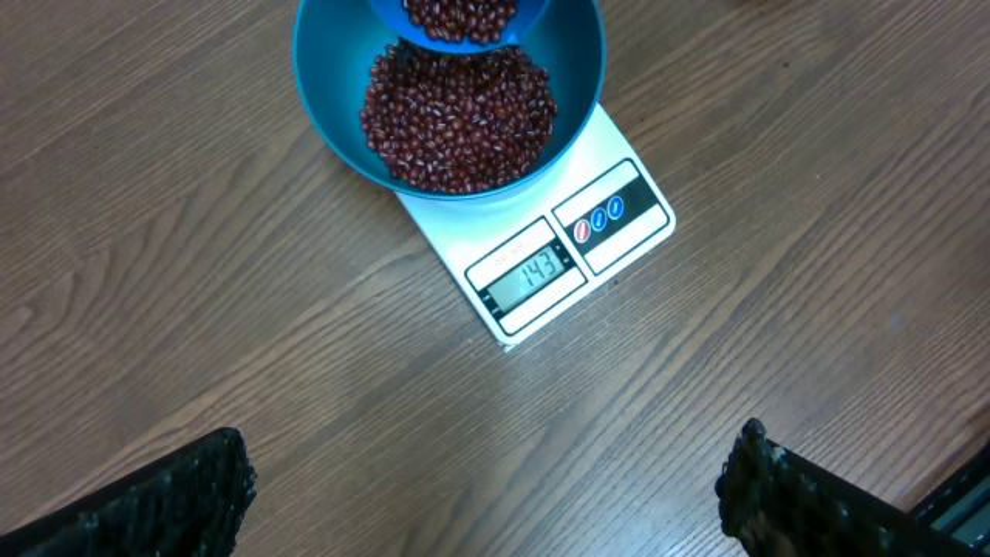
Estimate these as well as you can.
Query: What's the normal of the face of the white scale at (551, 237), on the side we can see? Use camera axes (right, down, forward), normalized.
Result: x=0.09, y=0.00, z=-1.00
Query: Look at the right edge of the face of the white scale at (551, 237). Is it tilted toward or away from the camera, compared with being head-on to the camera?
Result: Away from the camera.
